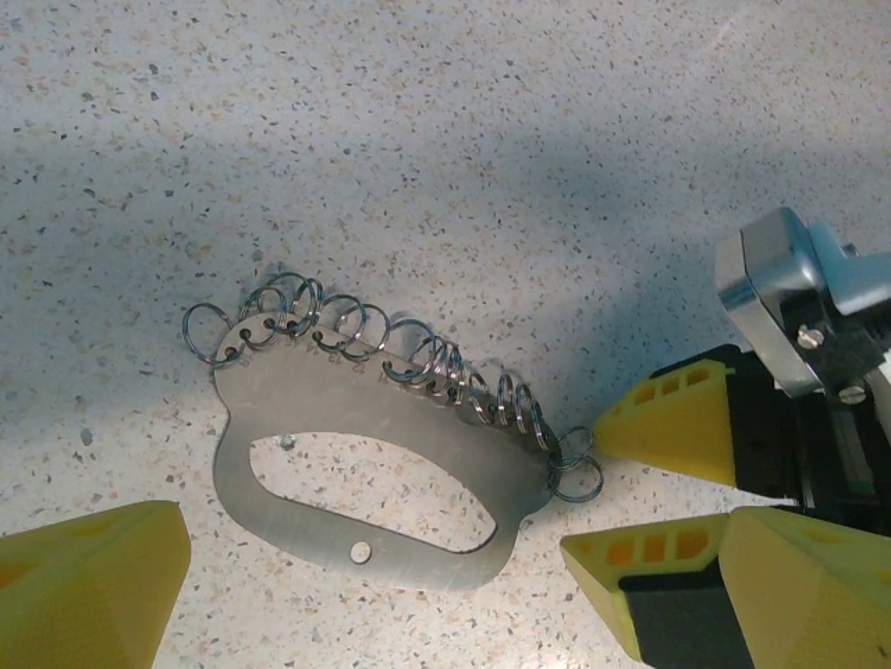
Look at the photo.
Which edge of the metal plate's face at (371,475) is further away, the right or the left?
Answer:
Right
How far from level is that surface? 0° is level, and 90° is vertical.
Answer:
1°
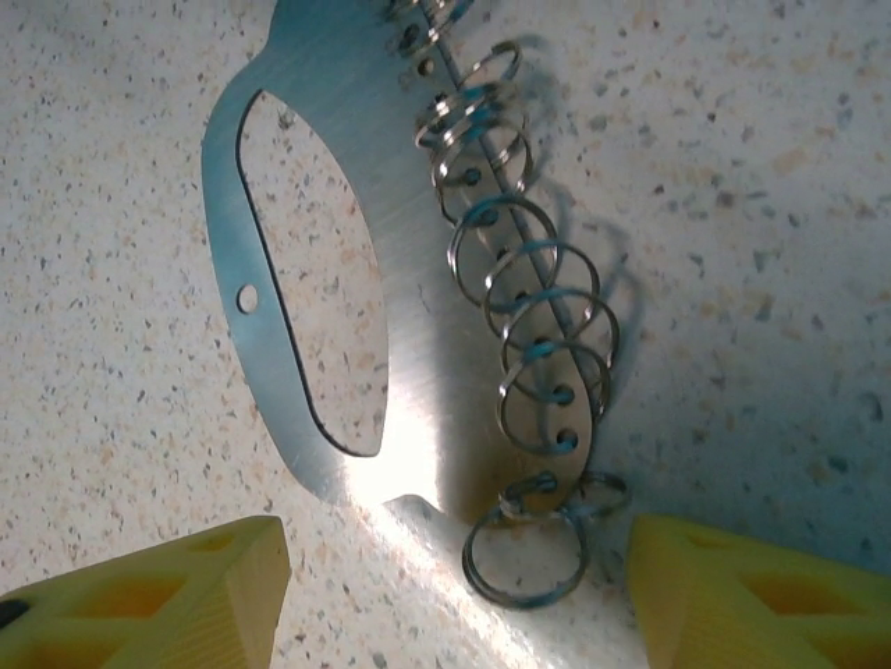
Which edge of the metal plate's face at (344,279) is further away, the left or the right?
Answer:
Left
